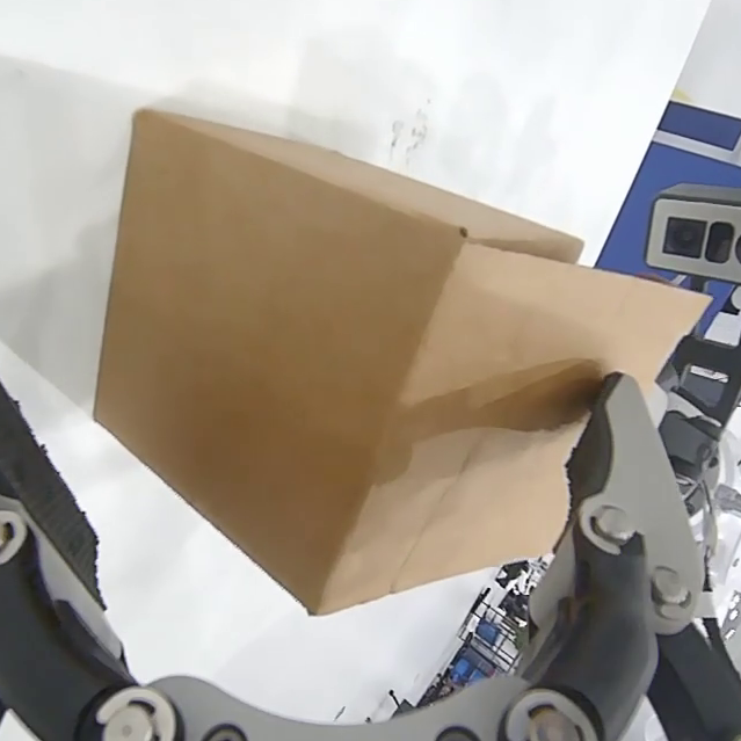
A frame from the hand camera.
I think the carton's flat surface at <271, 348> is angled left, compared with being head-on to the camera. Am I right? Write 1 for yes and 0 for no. 1
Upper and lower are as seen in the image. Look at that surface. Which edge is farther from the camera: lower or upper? Lower.
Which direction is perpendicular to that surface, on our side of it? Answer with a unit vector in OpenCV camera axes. (-0.54, 0.19, -0.82)
